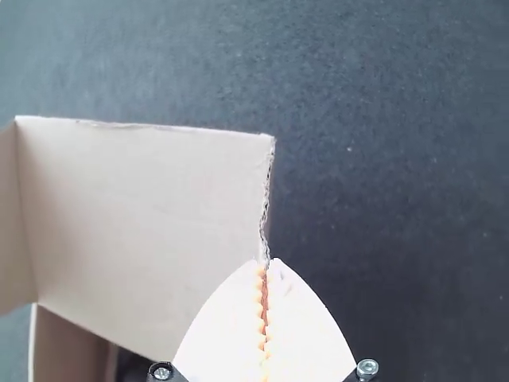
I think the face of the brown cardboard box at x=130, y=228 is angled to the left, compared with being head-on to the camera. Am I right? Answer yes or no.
yes

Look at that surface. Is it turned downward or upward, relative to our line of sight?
down

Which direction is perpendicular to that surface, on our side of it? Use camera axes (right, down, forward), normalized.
(-0.35, 0.11, -0.93)

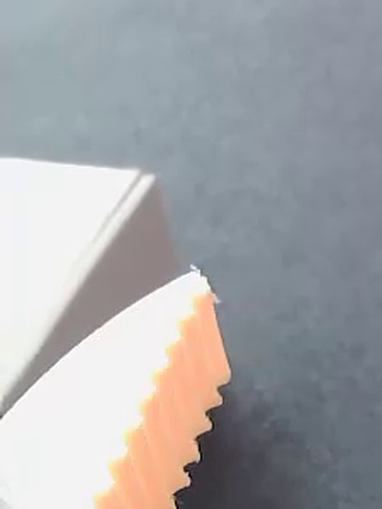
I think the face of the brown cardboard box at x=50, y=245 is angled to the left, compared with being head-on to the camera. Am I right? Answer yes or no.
yes

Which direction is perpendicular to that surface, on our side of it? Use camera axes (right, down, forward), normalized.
(-0.16, -0.79, -0.59)

